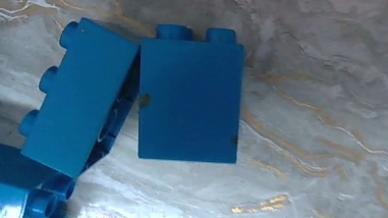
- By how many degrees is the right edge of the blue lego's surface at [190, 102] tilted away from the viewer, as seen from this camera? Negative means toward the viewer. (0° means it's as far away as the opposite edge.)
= -6
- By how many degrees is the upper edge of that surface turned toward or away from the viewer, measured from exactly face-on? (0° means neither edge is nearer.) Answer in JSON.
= {"direction": "toward", "degrees": 7}
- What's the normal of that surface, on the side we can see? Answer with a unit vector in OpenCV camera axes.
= (-0.10, 0.13, -0.99)
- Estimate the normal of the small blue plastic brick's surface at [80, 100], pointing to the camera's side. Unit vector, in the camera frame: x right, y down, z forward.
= (-0.12, 0.14, -0.98)
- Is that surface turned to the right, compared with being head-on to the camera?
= No
